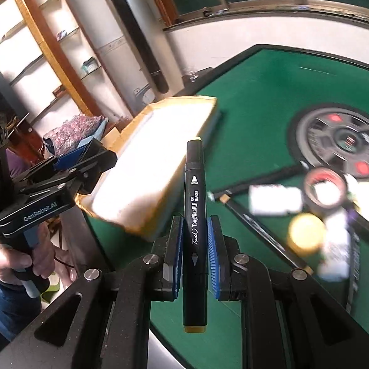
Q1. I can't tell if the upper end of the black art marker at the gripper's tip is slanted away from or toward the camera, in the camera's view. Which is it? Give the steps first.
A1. Ends: upper (194, 137); lower (195, 332)
Axis, lower to upper (right, down, forward): [0.02, -0.87, 0.50]
Result: away

